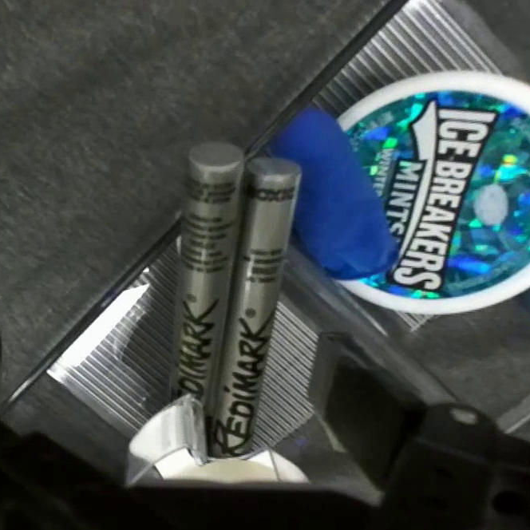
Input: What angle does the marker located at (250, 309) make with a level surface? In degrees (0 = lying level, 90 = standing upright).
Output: 5°
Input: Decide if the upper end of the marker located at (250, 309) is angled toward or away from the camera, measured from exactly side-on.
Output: toward the camera
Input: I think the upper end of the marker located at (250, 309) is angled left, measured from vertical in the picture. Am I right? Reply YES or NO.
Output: NO
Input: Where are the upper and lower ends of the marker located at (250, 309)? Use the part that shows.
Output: (277, 158) and (224, 459)
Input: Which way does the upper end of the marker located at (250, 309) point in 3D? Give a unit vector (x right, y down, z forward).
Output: (0.15, -0.93, -0.35)
